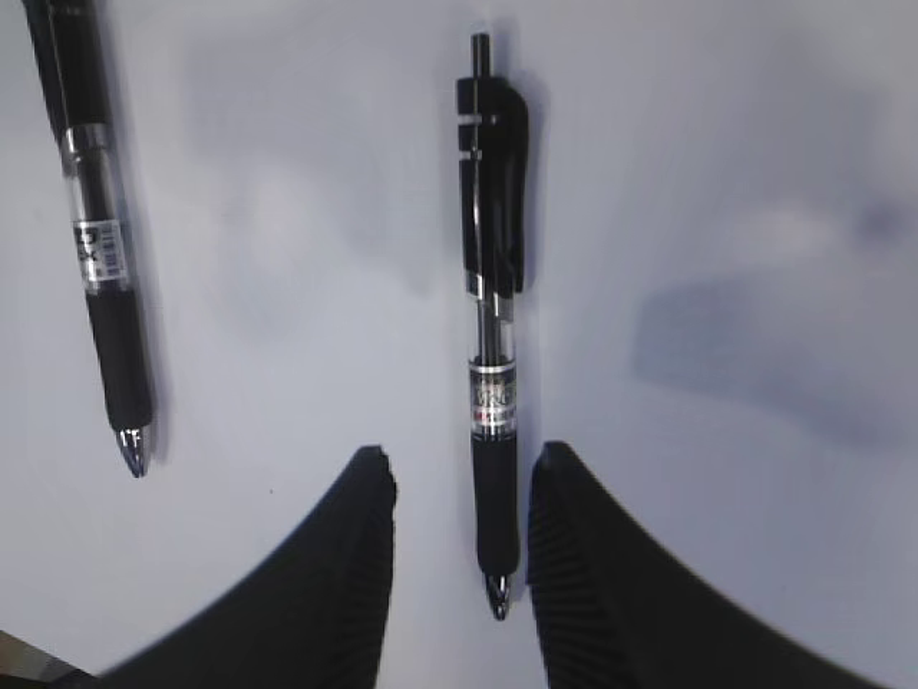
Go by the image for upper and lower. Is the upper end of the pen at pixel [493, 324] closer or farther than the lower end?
Closer.
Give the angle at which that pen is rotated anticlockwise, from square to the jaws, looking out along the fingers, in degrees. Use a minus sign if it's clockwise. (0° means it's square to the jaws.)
1
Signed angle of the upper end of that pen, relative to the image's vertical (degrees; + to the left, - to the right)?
0
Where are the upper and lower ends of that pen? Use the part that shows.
[493, 33] and [494, 619]
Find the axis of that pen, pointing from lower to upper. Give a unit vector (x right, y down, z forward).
[-0.02, -0.94, -0.33]
